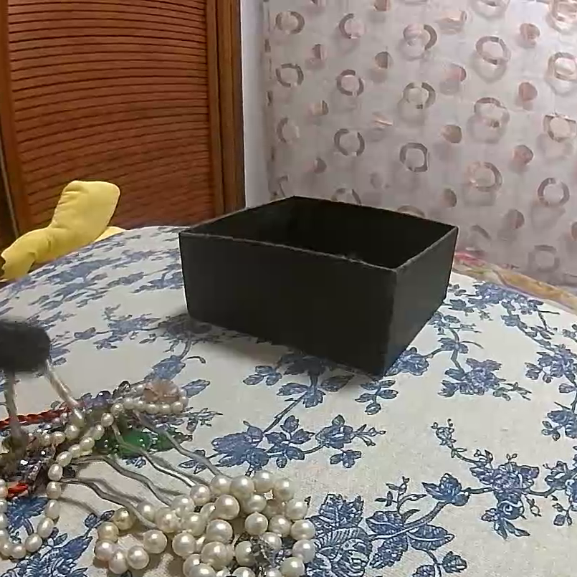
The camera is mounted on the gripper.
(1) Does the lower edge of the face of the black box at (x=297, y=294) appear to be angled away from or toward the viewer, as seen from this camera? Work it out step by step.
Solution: Normal (right, down, forward): x=-0.53, y=0.34, z=-0.78
Result: Away from the viewer
